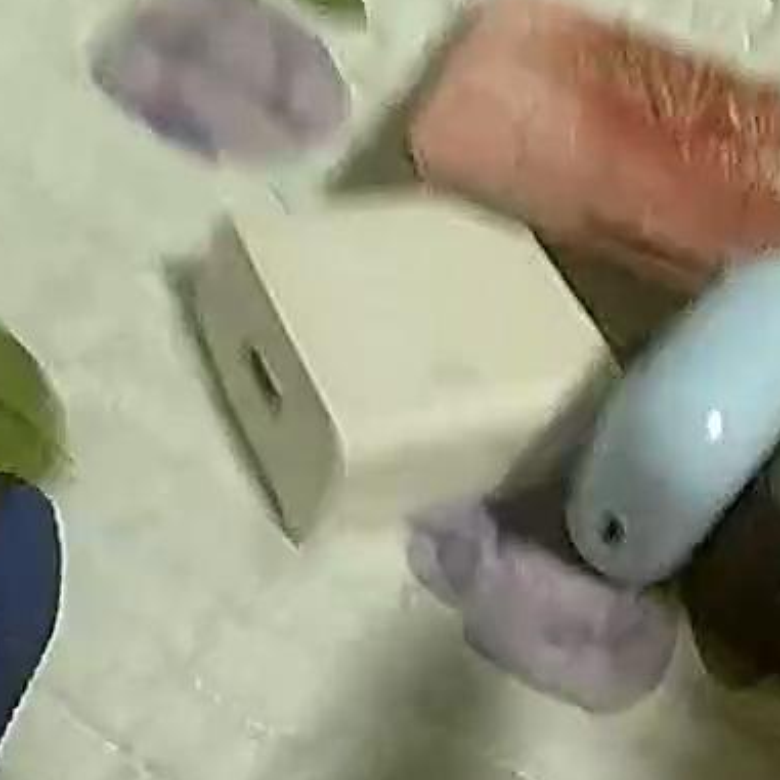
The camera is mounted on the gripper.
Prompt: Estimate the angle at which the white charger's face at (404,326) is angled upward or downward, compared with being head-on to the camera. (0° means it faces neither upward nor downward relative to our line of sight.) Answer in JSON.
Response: {"direction": "up", "degrees": 39}

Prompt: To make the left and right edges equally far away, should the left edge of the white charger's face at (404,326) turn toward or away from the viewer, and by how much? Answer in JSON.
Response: {"turn": "away", "degrees": 14}

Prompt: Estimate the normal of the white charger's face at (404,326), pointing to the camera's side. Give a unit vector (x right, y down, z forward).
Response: [0.18, -0.58, -0.80]

